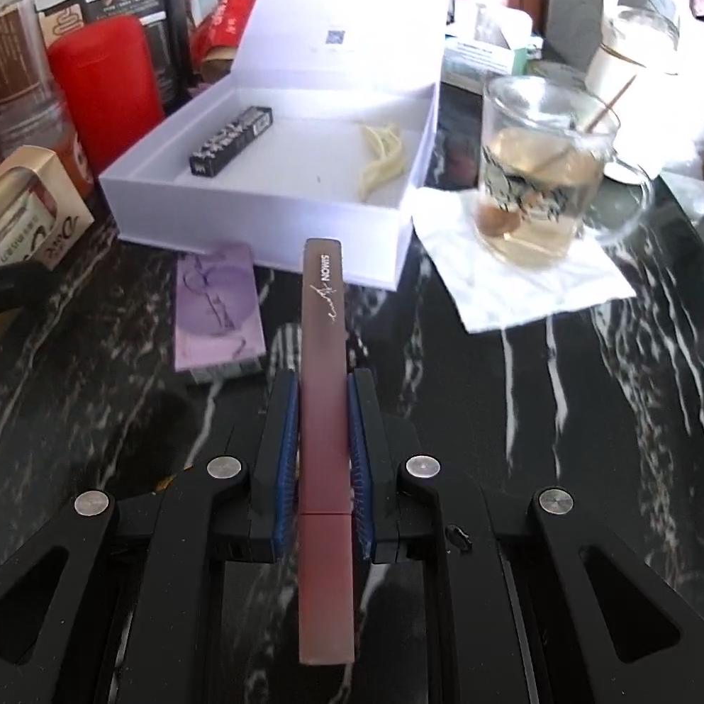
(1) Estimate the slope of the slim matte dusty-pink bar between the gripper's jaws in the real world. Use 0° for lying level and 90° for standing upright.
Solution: 0 degrees.
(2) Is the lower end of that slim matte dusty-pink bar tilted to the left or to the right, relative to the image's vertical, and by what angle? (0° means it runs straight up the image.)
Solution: 1 degree right.
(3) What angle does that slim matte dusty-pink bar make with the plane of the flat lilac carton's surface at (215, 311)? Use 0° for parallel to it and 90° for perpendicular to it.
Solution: 1 degree.
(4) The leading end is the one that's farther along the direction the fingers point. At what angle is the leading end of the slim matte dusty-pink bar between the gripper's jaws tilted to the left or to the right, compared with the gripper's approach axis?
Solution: 0 degrees.
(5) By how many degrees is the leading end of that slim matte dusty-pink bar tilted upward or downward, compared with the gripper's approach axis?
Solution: 29 degrees up.
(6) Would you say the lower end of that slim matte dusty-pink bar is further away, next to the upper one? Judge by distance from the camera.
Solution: No.
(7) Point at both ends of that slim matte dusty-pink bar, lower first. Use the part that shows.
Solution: (326, 666) and (322, 238)
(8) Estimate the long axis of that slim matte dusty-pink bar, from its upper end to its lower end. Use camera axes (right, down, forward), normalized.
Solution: (0.05, 0.82, -0.58)
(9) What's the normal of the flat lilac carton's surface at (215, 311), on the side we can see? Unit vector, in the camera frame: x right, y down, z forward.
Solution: (-0.04, -0.56, -0.83)
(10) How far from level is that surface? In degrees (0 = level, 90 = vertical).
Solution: 1 degree.
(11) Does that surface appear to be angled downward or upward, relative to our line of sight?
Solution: Up.
